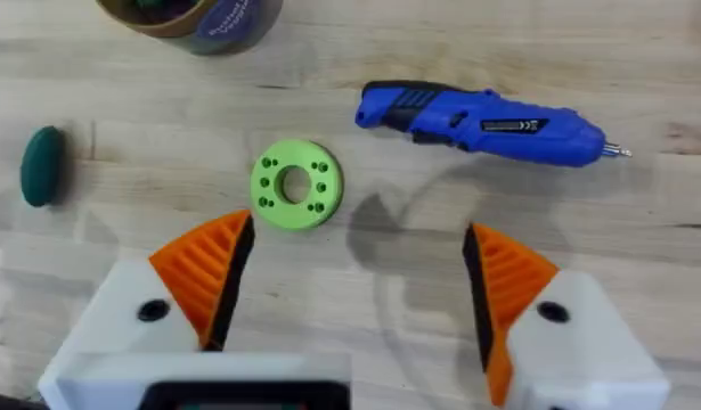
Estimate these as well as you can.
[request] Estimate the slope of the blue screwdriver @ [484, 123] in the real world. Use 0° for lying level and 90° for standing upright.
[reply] 4°
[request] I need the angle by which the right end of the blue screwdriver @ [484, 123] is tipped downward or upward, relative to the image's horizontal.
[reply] down by 12°
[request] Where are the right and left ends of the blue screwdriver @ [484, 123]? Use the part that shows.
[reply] [631, 154] and [360, 97]
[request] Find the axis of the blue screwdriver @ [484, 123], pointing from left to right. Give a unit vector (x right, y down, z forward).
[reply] x=0.93, y=0.27, z=-0.25
